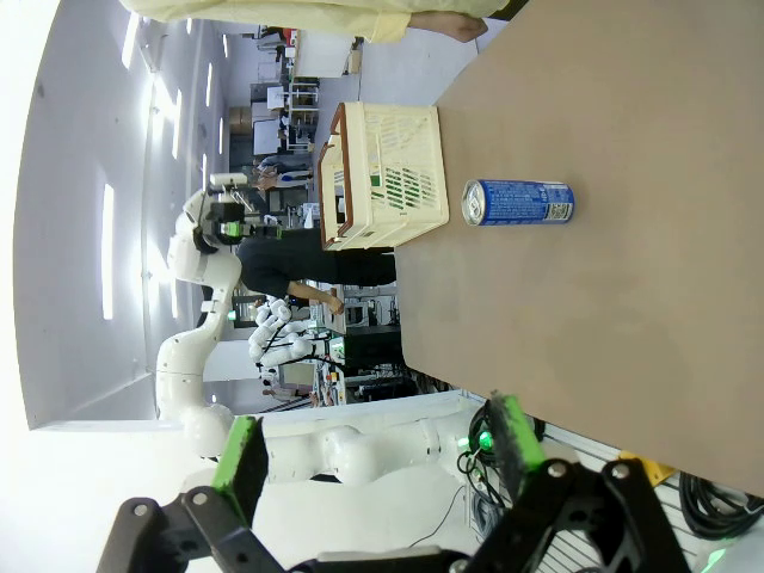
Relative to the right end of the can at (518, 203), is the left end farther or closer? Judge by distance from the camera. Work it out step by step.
Ends: left (462, 200); right (573, 206)
Axis, right to left (right, down, forward): [-0.99, 0.02, -0.16]
Result: closer
